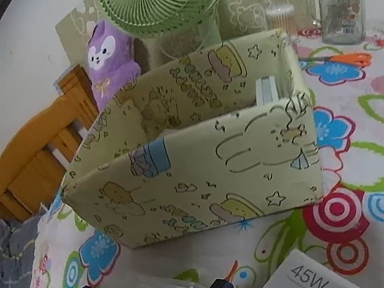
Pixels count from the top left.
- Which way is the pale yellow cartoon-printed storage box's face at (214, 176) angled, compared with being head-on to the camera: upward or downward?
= down
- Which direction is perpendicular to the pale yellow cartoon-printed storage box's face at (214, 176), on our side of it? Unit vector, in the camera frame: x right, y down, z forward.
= x=-0.10, y=0.65, z=-0.75
